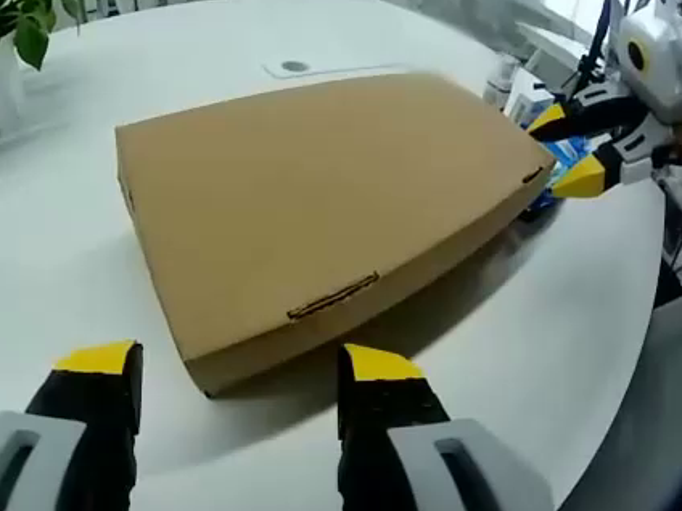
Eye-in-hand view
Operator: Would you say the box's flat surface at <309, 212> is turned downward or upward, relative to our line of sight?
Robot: Up
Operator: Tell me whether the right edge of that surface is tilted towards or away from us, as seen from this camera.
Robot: Away
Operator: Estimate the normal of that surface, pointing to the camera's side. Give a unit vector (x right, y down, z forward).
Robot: [0.22, -0.58, -0.78]
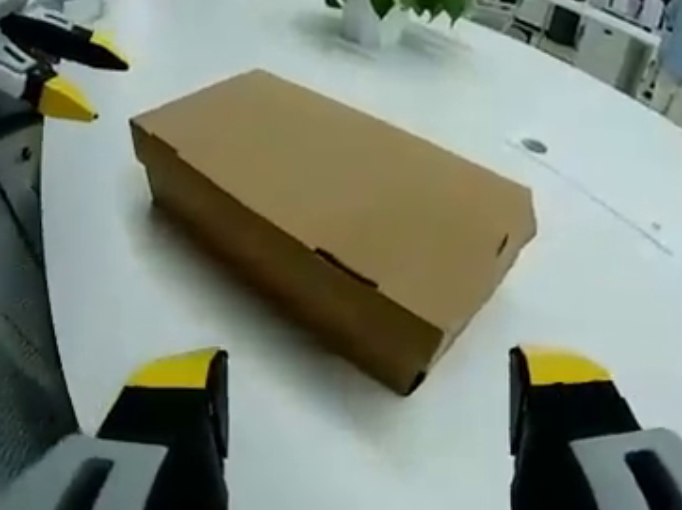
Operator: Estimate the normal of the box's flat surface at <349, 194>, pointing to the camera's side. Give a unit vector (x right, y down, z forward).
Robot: [0.07, -0.67, -0.74]
